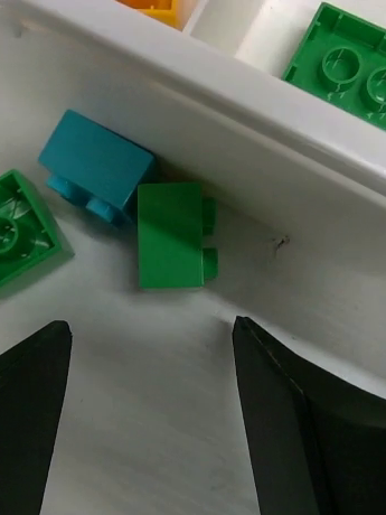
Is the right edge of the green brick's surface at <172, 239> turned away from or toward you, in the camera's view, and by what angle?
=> toward by 2 degrees
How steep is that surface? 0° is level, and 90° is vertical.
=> 0 degrees
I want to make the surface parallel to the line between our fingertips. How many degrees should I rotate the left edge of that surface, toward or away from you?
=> turn it toward me by 3 degrees
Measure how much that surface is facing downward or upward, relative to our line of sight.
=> up by 9 degrees
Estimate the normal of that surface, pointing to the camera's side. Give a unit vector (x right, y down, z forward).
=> [0.00, -0.11, -0.99]
